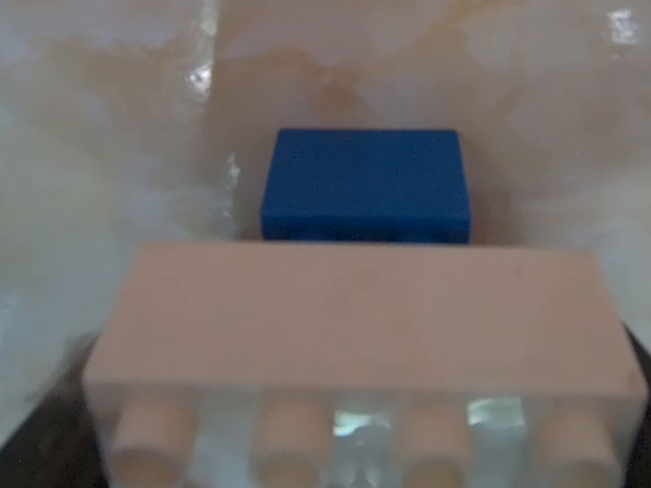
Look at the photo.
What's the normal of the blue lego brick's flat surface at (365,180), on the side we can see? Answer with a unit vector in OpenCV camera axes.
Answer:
[-0.02, -0.72, -0.70]
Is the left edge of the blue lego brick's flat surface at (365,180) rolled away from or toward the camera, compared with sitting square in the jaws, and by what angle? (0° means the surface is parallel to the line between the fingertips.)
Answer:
0 degrees
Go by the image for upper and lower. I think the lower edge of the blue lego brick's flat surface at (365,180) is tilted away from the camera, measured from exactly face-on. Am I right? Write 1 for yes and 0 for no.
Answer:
0
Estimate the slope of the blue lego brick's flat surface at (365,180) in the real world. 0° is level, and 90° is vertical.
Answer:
89 degrees
